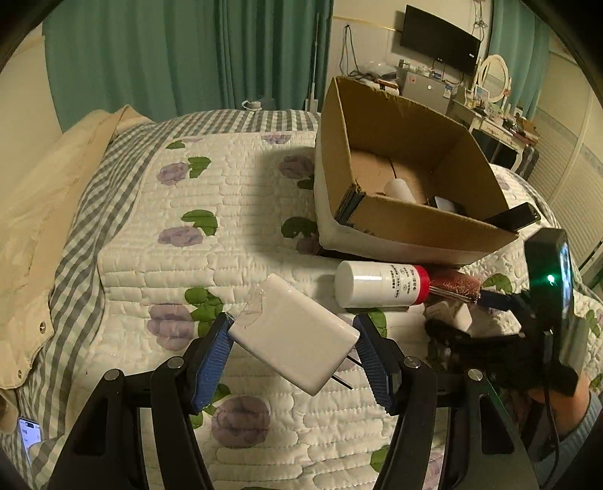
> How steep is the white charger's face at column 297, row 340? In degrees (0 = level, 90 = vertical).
19°.
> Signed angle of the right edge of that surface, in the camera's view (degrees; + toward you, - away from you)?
3
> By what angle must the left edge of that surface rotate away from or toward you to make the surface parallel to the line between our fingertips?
Turn it toward me by 5°.
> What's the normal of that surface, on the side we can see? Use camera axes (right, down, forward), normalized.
(-0.03, -0.31, -0.95)
